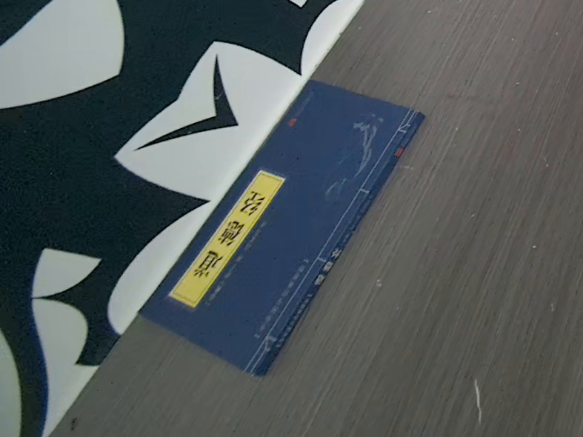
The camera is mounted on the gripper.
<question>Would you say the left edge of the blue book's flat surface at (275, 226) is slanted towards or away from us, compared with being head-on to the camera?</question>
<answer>away from us</answer>
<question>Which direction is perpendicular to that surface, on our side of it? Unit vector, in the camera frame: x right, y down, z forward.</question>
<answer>(-0.69, -0.33, -0.65)</answer>
